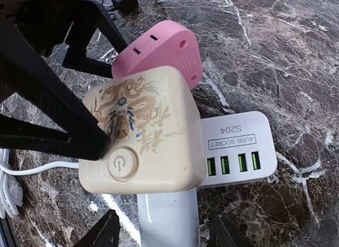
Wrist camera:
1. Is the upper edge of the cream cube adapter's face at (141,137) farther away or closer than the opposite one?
Farther away
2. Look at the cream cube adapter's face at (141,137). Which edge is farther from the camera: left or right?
The left edge
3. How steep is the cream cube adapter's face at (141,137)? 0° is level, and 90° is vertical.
6 degrees
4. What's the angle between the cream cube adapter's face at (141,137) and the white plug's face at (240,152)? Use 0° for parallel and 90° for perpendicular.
4 degrees
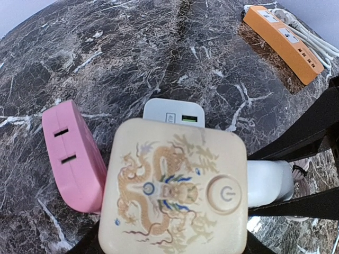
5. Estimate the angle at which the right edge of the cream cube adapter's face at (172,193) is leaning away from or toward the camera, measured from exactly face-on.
5 degrees away from the camera
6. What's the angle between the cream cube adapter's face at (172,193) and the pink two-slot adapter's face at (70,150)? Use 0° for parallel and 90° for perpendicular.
10 degrees
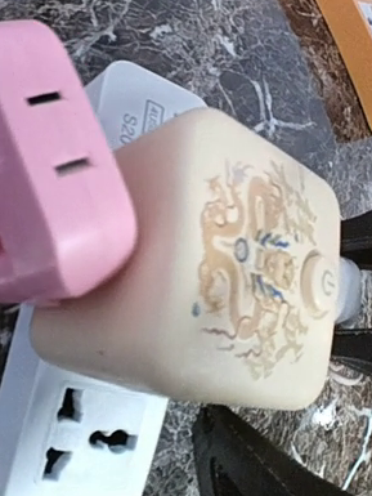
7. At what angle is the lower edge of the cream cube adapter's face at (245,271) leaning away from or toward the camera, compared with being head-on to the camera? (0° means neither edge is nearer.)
6 degrees toward the camera
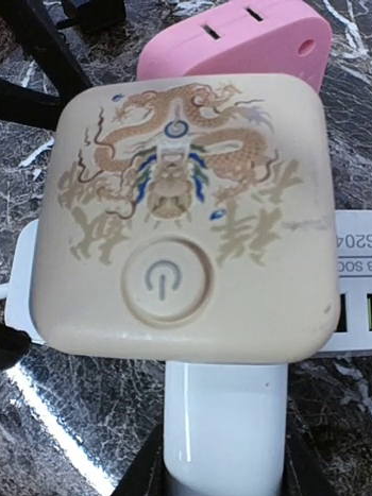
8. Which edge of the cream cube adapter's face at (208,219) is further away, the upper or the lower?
The upper edge
